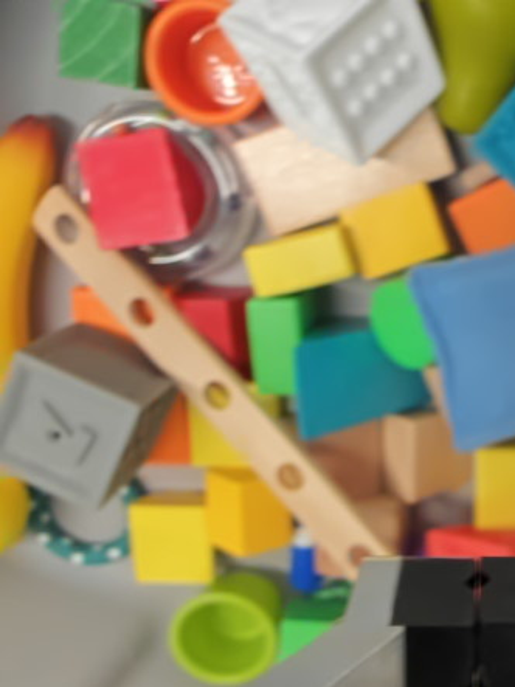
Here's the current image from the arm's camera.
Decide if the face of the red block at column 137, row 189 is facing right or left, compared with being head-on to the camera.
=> left
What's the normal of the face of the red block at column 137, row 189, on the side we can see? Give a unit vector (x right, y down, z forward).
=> [-0.30, 0.16, -0.94]
